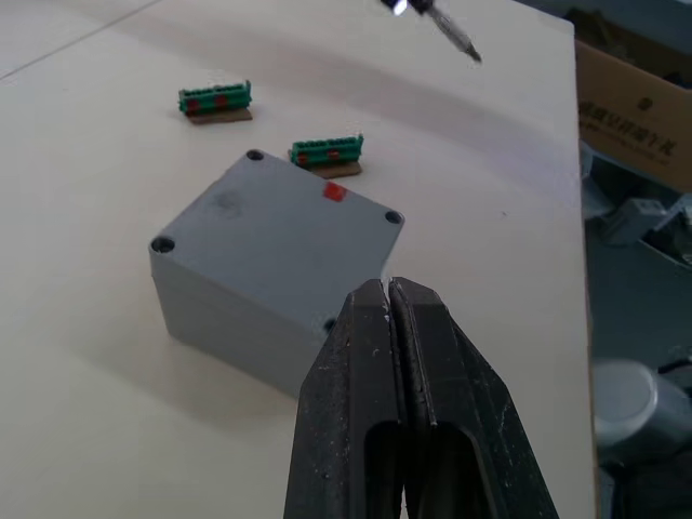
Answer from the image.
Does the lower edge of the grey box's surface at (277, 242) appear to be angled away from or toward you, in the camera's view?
Toward.
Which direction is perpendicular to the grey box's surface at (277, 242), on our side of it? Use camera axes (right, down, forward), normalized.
(0.22, -0.62, -0.75)
